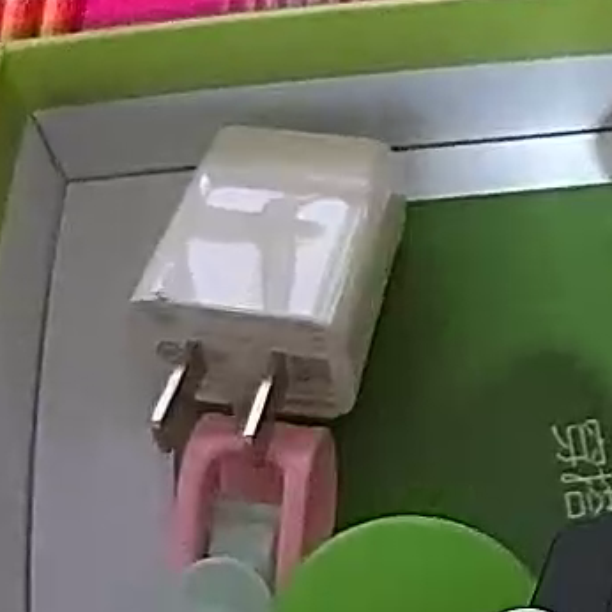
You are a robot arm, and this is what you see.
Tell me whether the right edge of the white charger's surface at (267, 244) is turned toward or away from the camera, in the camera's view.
toward
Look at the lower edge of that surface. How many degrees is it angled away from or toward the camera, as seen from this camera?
toward by 43 degrees
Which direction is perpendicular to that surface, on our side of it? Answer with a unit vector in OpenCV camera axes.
(-0.13, -0.64, -0.76)
